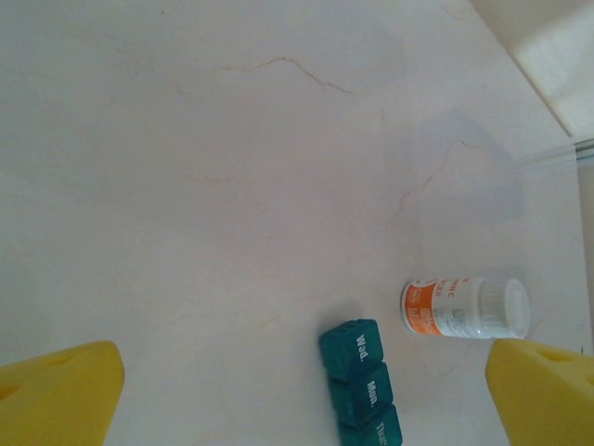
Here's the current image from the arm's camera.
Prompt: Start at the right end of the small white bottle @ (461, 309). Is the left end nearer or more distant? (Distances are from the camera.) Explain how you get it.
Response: Ends: left (401, 306); right (529, 311)
Axis, right to left (right, down, forward): [-0.66, 0.13, 0.74]
Result: more distant

